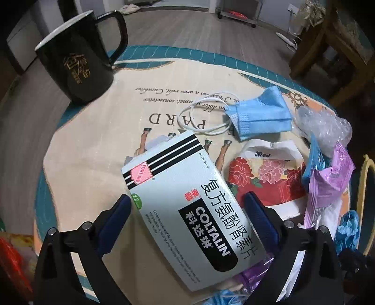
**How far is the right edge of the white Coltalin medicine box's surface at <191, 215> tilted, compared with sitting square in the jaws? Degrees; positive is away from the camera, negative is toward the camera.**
-10

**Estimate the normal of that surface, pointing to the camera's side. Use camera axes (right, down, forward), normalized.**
[-0.16, -0.24, -0.96]

